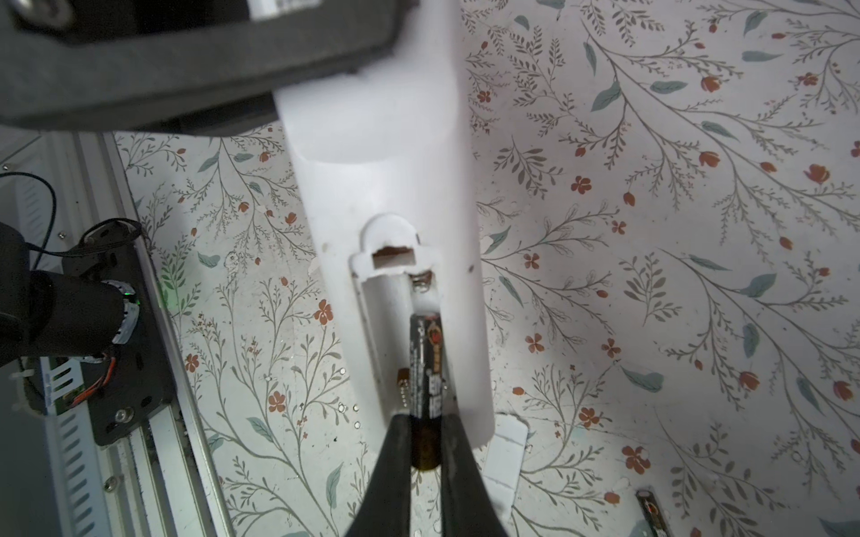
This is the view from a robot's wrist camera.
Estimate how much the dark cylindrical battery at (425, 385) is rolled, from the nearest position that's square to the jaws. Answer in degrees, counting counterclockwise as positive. 1
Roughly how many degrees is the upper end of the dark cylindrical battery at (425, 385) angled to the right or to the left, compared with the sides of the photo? To the left by 1 degree
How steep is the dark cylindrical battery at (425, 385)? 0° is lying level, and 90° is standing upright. 16 degrees
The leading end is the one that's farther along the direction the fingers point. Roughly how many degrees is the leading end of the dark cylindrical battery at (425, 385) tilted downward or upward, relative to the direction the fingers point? Upward by 62 degrees
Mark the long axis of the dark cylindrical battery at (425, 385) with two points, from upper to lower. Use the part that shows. (425, 314) and (426, 470)
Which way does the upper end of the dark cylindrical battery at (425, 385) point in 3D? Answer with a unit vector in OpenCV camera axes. (-0.01, -1.00, -0.01)
